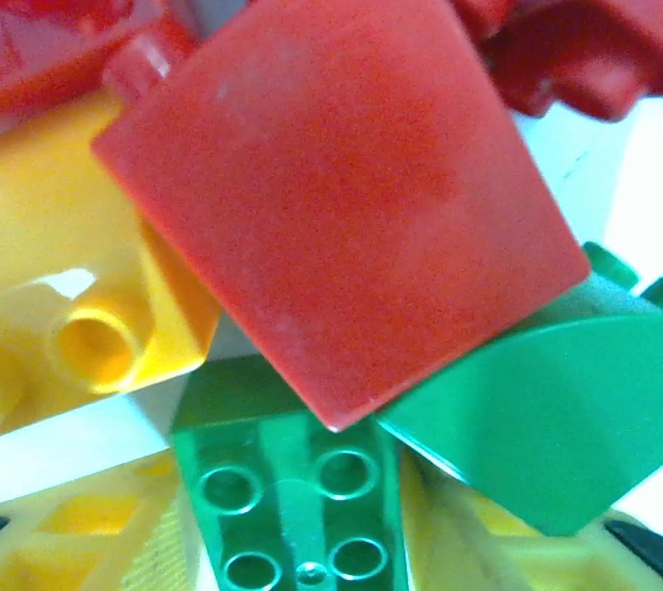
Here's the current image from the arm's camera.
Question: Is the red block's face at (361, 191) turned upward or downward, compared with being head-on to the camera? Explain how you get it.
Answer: Normal (right, down, forward): x=0.08, y=0.35, z=-0.93
Result: down

